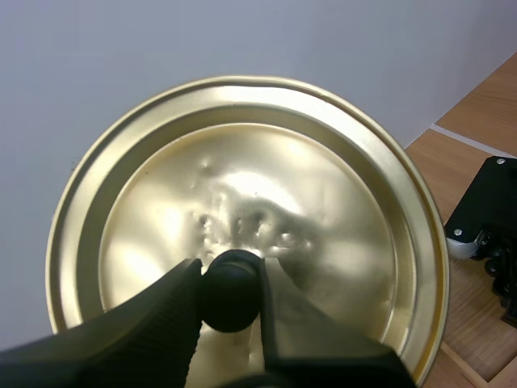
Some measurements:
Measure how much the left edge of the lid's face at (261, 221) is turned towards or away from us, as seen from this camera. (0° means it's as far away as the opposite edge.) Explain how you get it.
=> Normal (right, down, forward): x=-0.12, y=-0.01, z=-0.99
Result: 6° away from us
